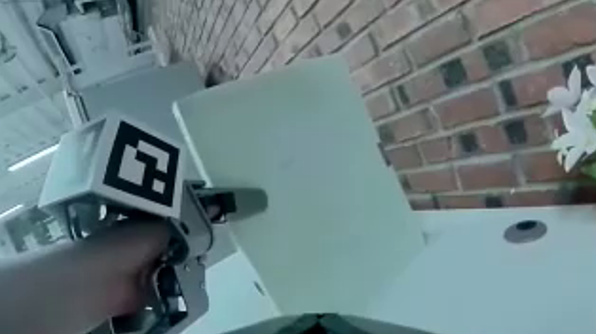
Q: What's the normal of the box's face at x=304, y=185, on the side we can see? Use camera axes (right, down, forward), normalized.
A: (0.42, -0.11, -0.90)
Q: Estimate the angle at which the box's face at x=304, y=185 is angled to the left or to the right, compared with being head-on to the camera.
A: Right by 26 deg.
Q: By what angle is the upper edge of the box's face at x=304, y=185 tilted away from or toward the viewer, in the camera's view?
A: Away by 3 deg.
